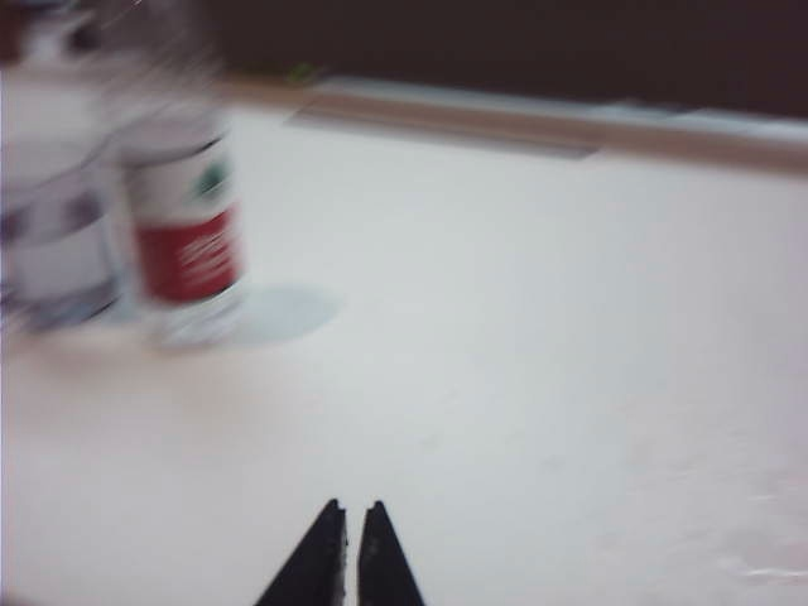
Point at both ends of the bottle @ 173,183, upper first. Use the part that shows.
141,0 and 201,343

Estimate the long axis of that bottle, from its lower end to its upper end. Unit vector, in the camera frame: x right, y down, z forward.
(0.05, -0.84, -0.54)

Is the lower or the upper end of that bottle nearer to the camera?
the upper end

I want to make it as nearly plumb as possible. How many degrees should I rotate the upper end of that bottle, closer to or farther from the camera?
turn it closer to the camera by 2 deg

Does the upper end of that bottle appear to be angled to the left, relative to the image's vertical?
yes

